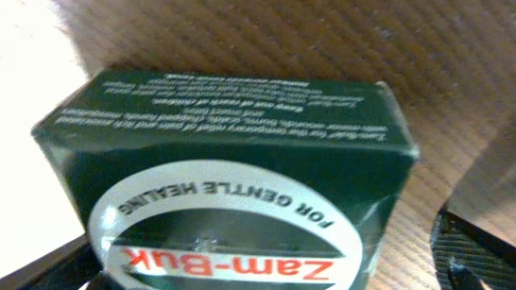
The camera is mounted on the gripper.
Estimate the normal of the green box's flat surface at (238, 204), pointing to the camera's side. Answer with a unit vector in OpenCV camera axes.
[-0.08, 0.57, -0.82]
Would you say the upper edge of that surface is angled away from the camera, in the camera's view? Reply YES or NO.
NO
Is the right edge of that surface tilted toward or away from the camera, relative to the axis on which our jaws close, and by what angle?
Toward by 1 degree.
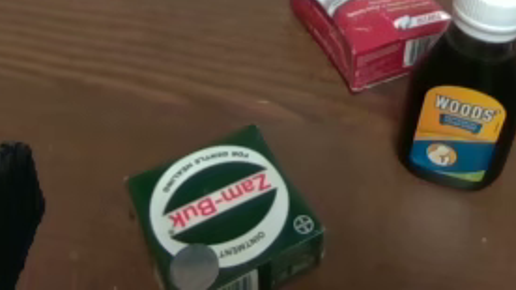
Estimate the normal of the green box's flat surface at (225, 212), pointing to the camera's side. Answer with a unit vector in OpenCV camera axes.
[0.02, -0.62, -0.78]
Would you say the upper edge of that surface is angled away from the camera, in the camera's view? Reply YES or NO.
YES
